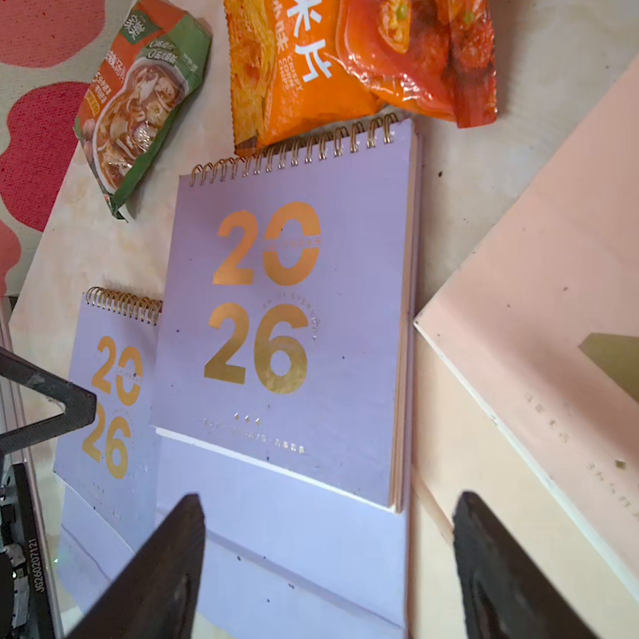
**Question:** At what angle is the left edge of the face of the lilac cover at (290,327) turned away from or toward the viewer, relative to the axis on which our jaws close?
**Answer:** away by 35°

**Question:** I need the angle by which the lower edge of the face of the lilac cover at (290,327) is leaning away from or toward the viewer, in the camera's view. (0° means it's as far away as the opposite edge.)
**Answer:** toward by 5°

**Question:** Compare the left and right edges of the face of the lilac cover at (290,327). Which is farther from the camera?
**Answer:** left

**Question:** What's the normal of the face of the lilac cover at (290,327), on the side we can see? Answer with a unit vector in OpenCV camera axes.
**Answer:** (-0.59, -0.08, -0.80)

